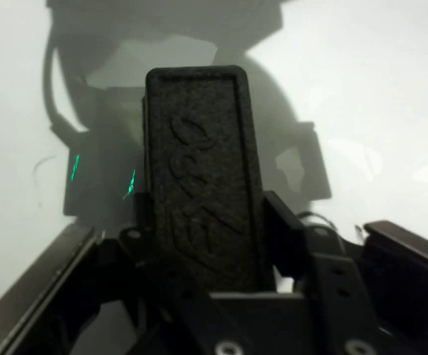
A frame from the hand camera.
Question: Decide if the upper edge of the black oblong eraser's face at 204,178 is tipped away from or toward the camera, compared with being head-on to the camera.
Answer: away from the camera

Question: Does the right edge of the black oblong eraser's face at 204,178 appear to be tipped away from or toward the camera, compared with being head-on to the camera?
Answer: away from the camera

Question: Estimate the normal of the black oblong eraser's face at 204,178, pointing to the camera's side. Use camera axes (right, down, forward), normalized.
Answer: (0.25, -0.33, -0.91)

